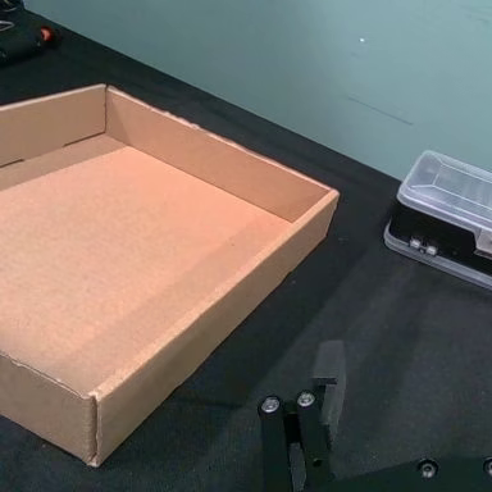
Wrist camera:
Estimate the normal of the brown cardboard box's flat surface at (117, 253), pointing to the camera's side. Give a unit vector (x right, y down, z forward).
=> [0.15, -0.78, -0.61]
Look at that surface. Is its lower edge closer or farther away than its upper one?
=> Closer
